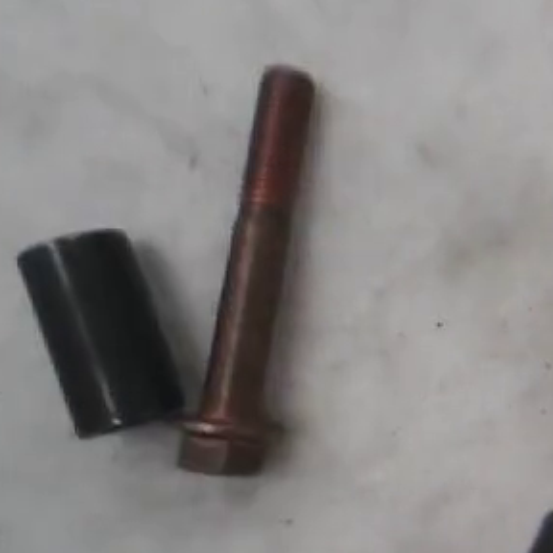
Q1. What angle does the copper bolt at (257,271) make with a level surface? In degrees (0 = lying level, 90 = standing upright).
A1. 8 degrees.

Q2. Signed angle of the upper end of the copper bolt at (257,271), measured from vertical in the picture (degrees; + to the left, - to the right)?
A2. -10

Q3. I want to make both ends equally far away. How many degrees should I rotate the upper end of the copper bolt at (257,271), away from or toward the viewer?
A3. Turn it 9 degrees toward the viewer.

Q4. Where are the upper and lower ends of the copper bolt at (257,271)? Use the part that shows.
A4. (294,69) and (220,475)

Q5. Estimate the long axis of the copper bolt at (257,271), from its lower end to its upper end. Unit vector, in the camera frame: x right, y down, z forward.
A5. x=0.17, y=-0.97, z=0.15

